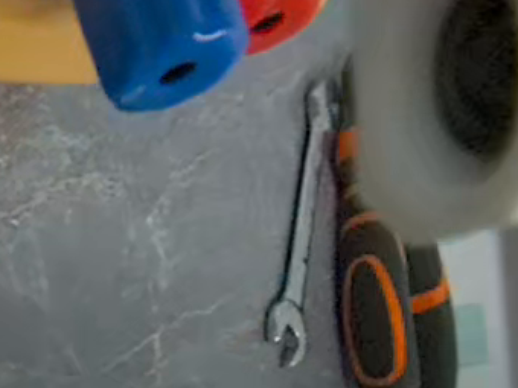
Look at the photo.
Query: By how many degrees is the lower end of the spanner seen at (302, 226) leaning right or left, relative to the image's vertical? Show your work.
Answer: Ends: lower (278, 367); upper (327, 76)
Result: left by 10 degrees
